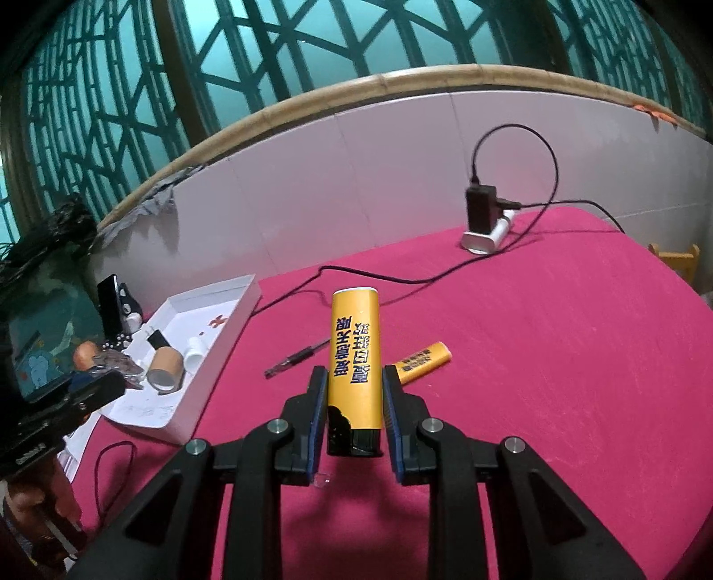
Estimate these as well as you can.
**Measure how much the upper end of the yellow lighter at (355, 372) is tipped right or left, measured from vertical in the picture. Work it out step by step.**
Ends: upper (355, 287); lower (354, 456)
Result: 0°

